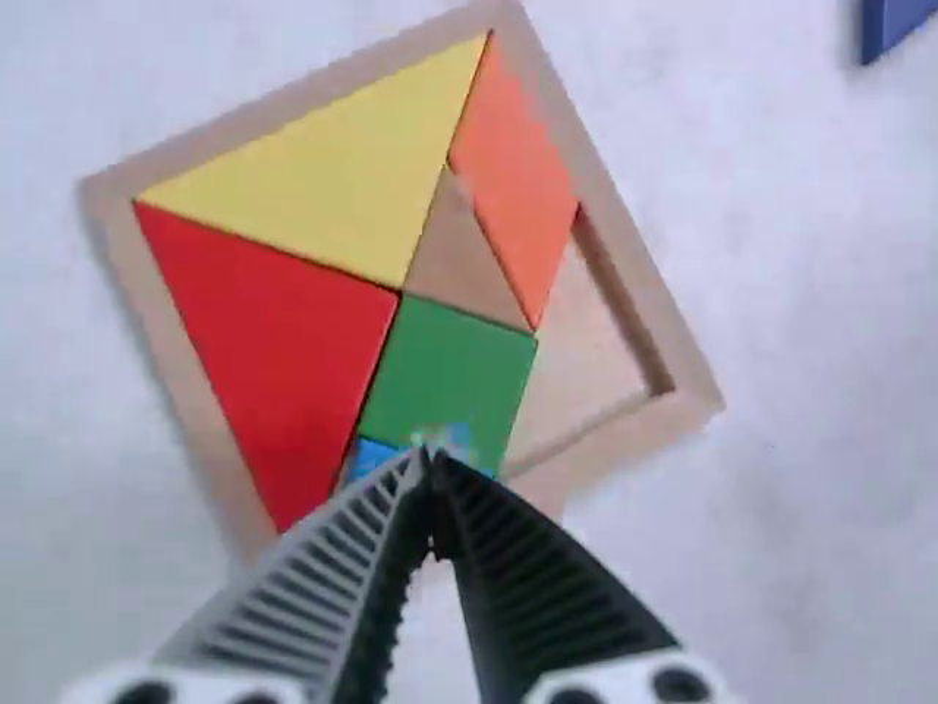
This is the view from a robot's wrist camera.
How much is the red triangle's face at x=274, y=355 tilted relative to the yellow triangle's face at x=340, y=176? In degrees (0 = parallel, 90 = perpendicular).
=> 3°
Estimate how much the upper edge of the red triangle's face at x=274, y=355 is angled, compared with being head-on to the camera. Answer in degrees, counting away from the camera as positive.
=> 1
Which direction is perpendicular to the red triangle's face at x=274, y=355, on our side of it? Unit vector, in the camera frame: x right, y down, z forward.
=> [0.06, -0.02, -1.00]
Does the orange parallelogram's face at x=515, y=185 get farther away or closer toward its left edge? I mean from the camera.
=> Closer
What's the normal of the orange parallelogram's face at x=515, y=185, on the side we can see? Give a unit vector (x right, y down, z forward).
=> [0.11, -0.07, -0.99]
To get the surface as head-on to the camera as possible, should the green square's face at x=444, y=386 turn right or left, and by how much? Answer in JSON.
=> {"turn": "left", "degrees": 2}
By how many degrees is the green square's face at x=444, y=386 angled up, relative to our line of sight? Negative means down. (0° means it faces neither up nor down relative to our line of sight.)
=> 1
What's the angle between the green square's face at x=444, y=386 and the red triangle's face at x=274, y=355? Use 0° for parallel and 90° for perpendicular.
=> 3°
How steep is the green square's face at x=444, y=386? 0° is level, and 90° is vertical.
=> 3°
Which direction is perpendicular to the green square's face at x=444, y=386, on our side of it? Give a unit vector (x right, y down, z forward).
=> [0.08, -0.06, -1.00]
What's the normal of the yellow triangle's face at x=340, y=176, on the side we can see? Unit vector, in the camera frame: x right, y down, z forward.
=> [0.08, -0.05, -1.00]
